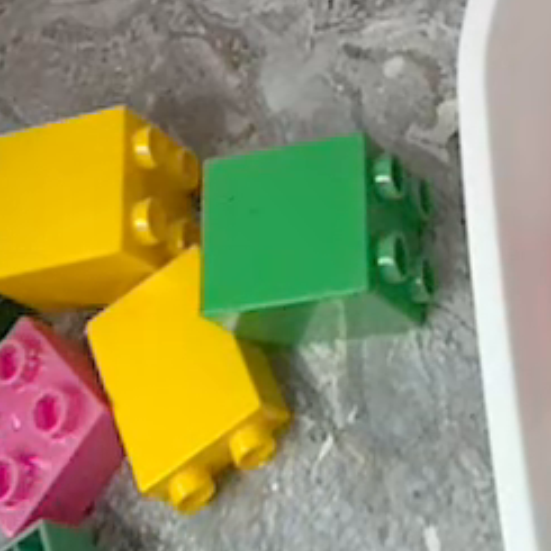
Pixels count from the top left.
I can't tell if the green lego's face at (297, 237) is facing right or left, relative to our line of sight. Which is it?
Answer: left
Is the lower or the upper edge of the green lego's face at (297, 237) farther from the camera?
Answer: the upper edge
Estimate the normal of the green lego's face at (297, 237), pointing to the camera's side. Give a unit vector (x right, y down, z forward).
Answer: x=-0.44, y=-0.24, z=-0.86
